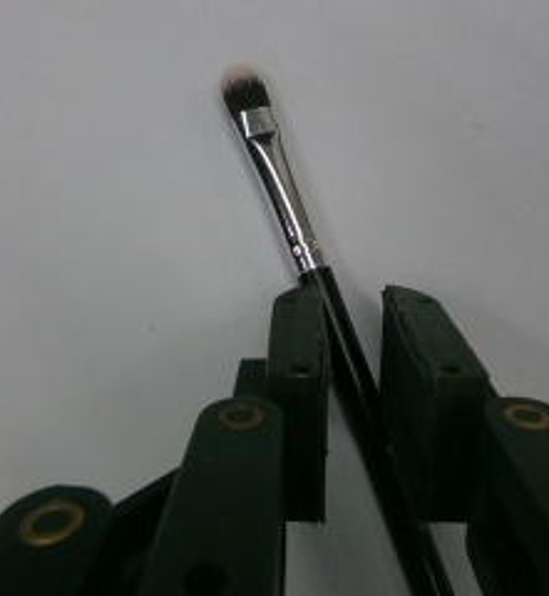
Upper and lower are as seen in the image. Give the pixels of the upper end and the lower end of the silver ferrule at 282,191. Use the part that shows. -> 250,108 and 312,269
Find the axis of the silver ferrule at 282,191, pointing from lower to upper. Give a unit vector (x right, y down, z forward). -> x=-0.33, y=-0.91, z=0.23
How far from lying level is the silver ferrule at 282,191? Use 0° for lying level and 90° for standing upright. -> 2°
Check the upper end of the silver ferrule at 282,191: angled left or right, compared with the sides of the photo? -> left
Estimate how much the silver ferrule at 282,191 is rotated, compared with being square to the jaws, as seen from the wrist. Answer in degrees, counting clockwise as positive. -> -24
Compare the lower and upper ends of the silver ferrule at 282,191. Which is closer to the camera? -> lower
